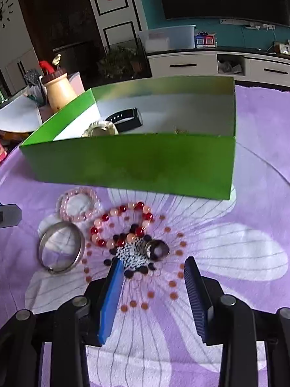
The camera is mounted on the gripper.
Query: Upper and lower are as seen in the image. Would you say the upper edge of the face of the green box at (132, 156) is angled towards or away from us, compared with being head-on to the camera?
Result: Towards
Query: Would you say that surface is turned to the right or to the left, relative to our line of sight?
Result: Left
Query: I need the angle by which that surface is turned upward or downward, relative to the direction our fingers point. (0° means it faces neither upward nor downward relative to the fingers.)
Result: Down by 41°
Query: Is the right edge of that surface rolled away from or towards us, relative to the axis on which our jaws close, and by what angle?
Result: Towards by 17°
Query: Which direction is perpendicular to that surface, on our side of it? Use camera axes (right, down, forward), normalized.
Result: [-0.33, 0.74, -0.59]
